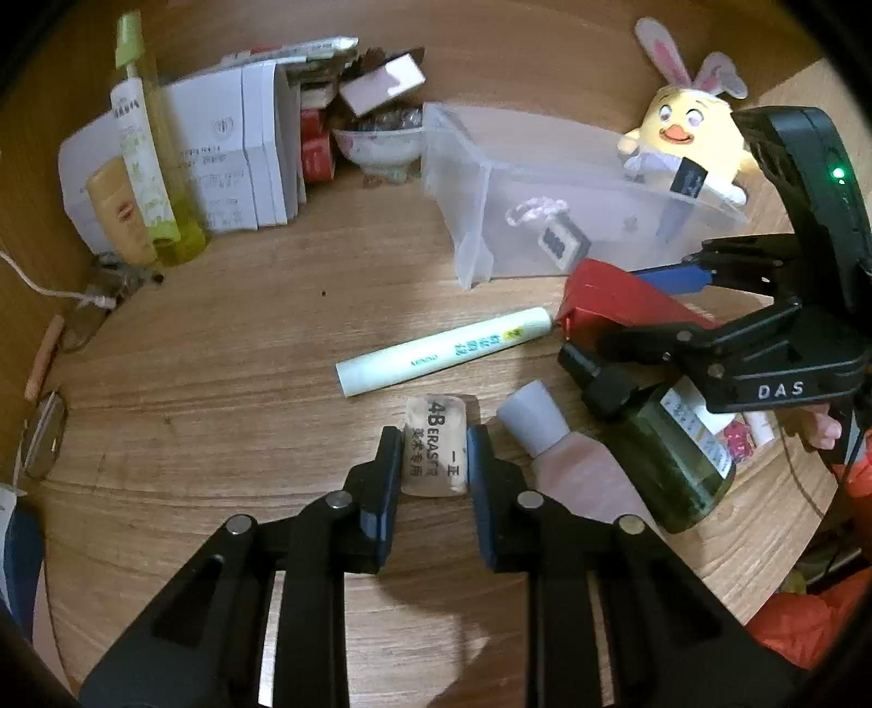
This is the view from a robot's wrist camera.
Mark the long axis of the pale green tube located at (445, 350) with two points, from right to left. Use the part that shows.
(551, 316) and (339, 384)
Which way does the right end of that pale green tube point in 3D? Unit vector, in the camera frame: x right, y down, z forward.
x=0.91, y=-0.30, z=0.28
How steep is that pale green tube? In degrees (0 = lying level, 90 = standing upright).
0°
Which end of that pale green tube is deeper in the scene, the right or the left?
the right end
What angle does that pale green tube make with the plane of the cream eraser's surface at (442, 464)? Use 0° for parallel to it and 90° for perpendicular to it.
1°
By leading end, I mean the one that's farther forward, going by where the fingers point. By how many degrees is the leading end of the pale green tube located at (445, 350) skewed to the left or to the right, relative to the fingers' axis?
to the right by 70°
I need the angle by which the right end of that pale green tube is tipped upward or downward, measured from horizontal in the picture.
upward by 18°
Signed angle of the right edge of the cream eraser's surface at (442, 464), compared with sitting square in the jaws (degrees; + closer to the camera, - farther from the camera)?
0
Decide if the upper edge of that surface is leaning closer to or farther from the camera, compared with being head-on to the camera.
farther from the camera
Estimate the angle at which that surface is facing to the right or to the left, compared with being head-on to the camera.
to the right by 3°
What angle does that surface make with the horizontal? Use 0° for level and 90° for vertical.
2°
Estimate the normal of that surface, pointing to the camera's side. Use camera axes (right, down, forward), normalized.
x=0.02, y=-0.60, z=-0.80
